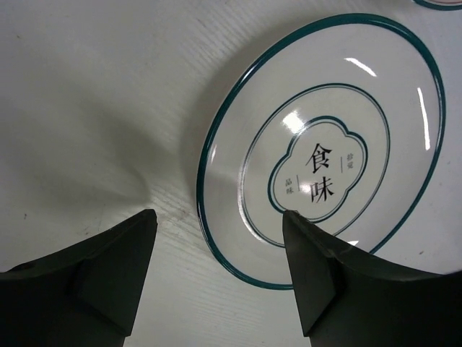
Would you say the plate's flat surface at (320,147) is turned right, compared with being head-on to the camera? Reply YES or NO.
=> YES
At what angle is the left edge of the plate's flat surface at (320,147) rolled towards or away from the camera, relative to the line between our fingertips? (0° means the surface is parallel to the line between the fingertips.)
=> 20° towards the camera.
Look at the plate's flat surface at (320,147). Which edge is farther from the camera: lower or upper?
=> The lower edge.
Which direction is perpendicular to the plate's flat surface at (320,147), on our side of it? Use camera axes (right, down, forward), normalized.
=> x=0.34, y=0.39, z=-0.85
